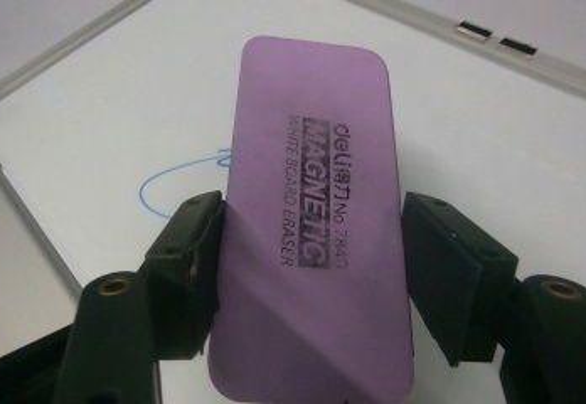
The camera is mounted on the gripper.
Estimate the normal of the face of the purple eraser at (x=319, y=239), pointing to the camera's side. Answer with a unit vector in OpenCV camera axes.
[0.09, -0.34, -0.94]
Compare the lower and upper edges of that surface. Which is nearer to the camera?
the lower edge
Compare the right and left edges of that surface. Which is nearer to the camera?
the left edge
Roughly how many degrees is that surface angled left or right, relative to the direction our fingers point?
3° right
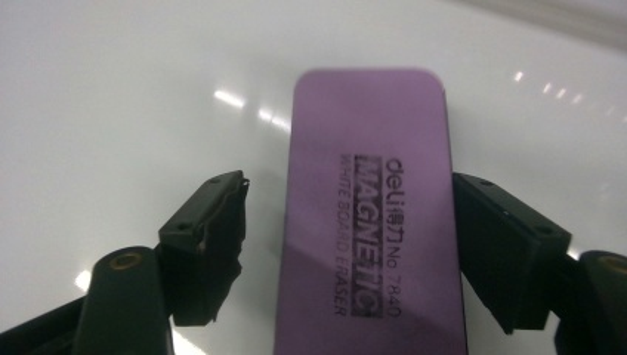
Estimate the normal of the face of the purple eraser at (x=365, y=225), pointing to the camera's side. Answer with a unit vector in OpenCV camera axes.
[-0.07, -0.30, -0.95]
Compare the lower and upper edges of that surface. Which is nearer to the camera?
the lower edge
